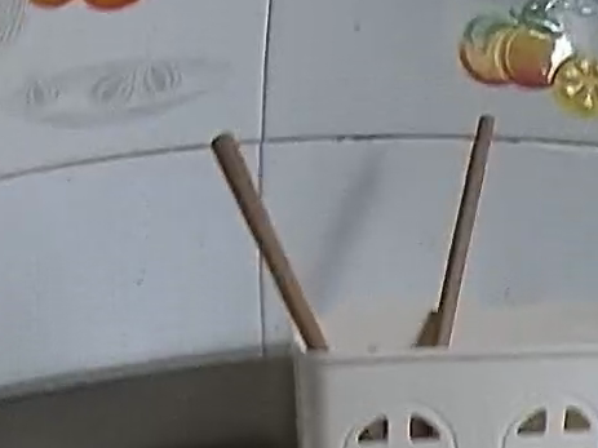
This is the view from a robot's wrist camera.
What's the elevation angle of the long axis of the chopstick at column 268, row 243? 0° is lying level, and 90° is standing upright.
64 degrees.
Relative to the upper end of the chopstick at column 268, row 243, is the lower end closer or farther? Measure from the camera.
Farther.
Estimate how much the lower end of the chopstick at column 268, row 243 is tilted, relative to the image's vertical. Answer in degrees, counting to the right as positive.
25
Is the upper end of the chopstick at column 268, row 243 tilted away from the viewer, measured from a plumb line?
No.
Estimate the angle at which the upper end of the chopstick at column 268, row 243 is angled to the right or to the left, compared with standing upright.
22 degrees left.
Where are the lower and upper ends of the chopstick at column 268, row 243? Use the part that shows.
column 320, row 353 and column 220, row 134
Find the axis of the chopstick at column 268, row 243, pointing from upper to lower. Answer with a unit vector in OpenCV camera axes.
[0.38, 0.85, 0.36]
